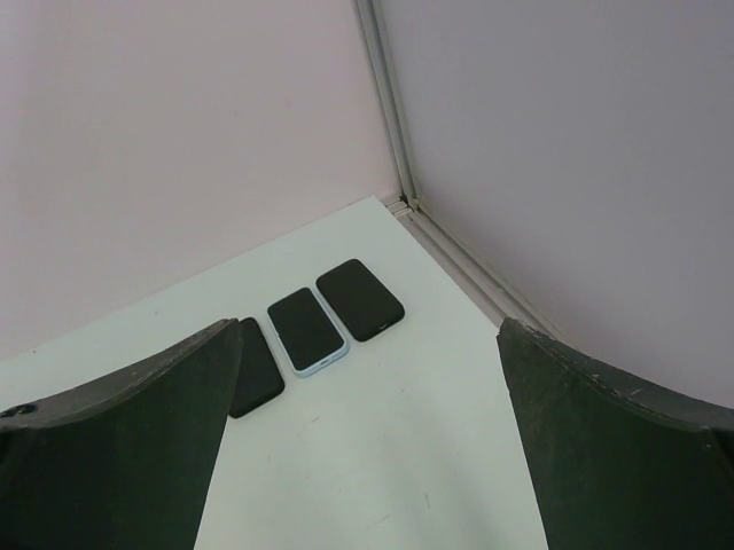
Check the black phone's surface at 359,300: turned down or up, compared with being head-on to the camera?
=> up
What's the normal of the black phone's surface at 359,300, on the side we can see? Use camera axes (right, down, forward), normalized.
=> x=-0.26, y=-0.72, z=-0.64
